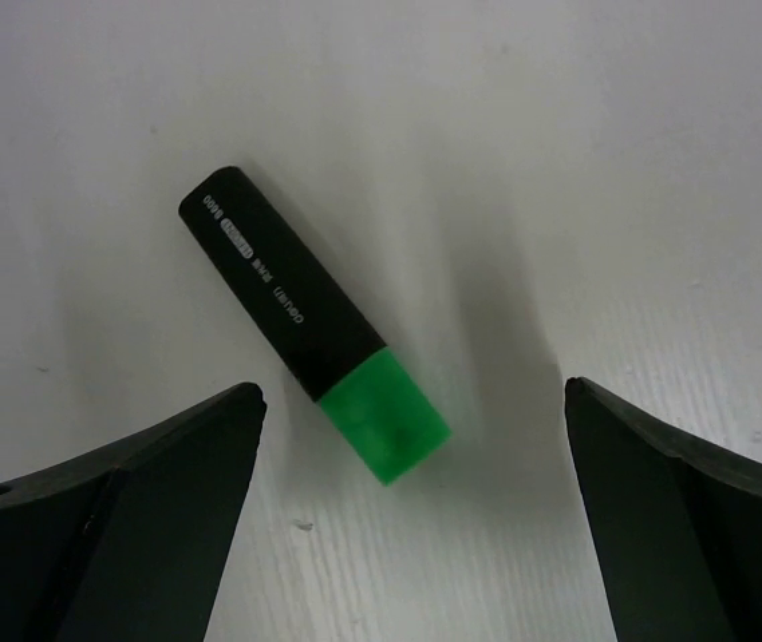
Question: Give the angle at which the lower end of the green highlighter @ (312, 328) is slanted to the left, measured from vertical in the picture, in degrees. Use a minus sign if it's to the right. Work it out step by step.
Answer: Ends: lower (418, 463); upper (199, 182)
Result: -38

